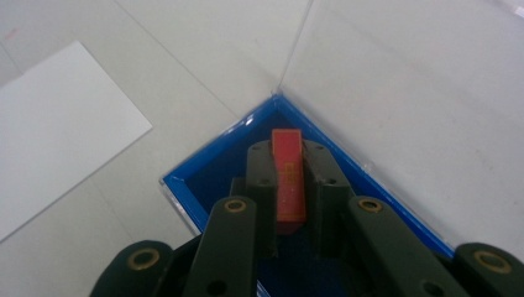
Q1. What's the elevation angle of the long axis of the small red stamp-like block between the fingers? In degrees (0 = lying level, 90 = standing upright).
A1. 6 degrees

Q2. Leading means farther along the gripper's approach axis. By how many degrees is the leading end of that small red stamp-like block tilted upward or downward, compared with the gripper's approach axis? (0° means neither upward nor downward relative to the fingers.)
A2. up by 42 degrees

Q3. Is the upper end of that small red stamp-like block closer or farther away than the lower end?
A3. farther away

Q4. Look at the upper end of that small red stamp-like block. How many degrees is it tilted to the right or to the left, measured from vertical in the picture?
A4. left by 2 degrees

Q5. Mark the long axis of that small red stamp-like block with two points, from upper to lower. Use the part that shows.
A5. (x=288, y=128) and (x=291, y=234)

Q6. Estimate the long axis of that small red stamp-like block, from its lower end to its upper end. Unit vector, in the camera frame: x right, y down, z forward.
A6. x=0.02, y=-0.87, z=0.50

